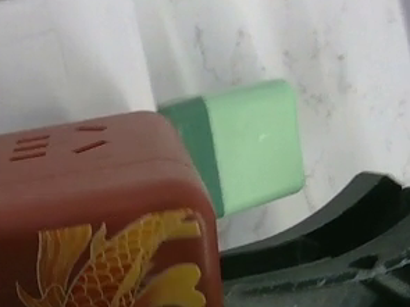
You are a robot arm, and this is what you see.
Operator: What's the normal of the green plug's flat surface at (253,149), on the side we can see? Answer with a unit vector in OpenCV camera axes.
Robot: [0.49, 0.06, -0.87]
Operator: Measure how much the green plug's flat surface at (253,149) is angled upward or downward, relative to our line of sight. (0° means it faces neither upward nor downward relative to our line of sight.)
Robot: Down by 4°
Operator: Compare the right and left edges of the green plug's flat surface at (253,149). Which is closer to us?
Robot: Left
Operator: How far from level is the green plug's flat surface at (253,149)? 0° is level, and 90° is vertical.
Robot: 19°
